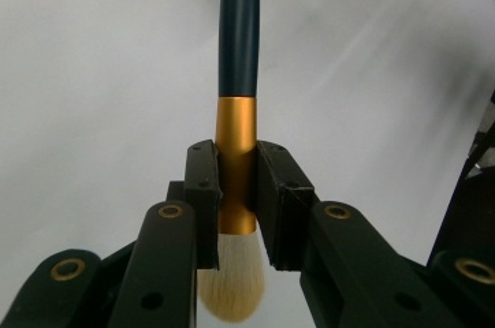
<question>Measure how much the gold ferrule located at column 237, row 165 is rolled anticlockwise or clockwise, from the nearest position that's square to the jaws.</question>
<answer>Anticlockwise by 3°</answer>
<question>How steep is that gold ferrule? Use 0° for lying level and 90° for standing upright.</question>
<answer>23°</answer>
